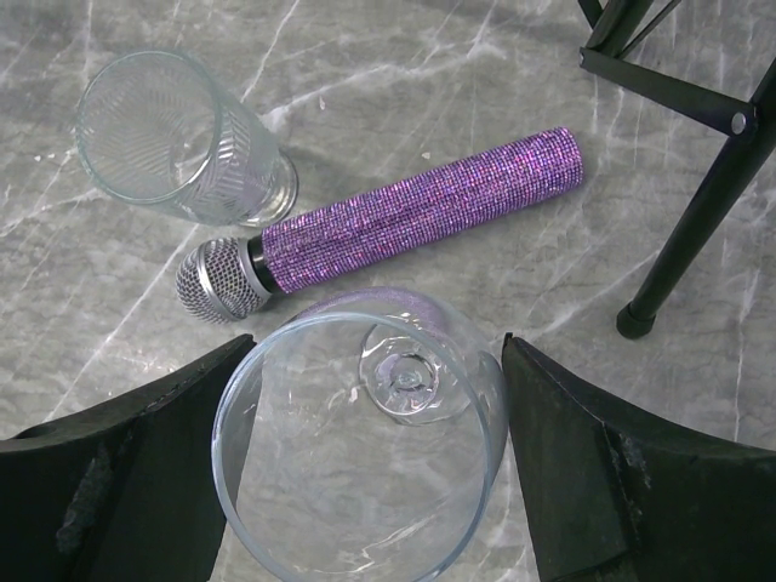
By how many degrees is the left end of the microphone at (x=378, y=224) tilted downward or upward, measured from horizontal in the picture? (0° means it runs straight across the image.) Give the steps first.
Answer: Ends: left (x=179, y=296); right (x=579, y=151)
Result: 20° down
